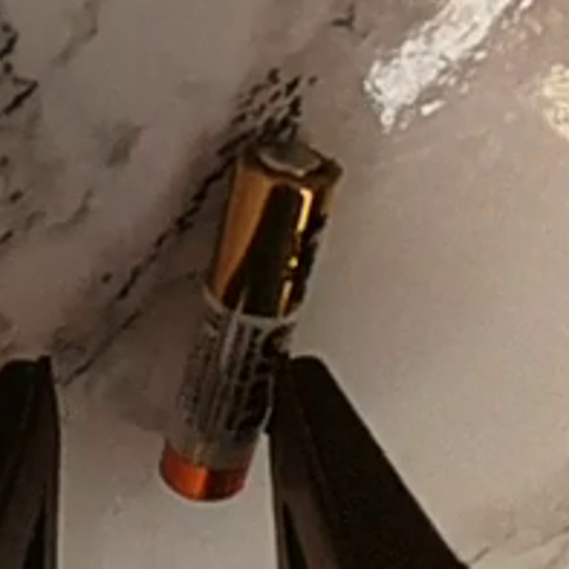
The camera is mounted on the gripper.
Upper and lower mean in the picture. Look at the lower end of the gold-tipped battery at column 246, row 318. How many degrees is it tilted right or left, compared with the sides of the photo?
left by 15°
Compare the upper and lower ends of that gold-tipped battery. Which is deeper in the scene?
lower
